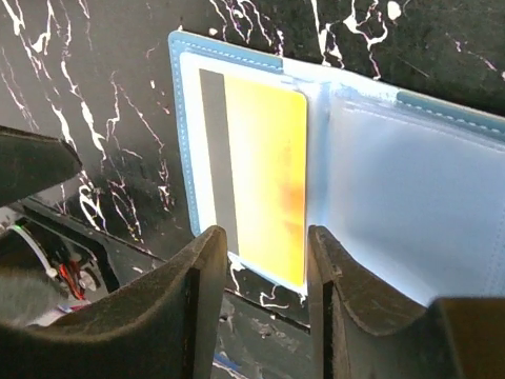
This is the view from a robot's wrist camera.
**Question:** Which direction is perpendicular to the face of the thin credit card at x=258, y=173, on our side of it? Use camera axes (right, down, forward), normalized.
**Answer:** [-0.65, 0.43, -0.63]

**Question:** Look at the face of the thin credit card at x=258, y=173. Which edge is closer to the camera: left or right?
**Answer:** The right edge.

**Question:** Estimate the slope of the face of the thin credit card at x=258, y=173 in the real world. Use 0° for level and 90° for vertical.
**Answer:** 2°.

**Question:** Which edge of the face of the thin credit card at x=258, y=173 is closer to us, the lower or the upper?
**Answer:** The upper edge.

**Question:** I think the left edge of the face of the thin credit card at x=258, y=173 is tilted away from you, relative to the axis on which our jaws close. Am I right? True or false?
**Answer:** True.

